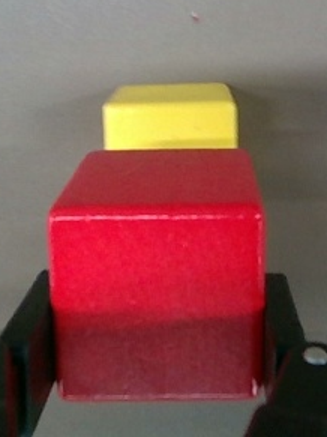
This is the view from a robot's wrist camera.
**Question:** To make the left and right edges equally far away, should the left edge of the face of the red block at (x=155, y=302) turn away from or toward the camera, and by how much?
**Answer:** Turn it 2 degrees toward the camera

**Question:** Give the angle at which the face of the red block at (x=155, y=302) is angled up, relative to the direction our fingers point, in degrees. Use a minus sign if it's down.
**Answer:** -1

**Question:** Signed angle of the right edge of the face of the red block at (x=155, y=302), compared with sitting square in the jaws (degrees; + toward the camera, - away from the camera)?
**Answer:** -2

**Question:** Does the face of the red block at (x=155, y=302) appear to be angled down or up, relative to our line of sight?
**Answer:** Down

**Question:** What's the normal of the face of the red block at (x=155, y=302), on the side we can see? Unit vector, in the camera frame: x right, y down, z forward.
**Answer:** x=-0.03, y=0.32, z=-0.95

